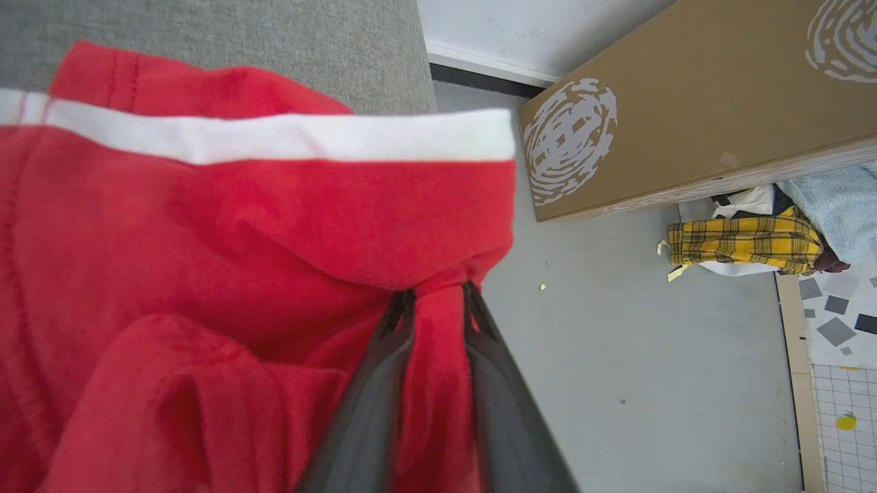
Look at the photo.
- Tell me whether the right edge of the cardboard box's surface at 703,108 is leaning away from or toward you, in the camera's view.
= toward me
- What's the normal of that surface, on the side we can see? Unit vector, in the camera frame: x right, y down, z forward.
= [-0.89, 0.14, -0.43]
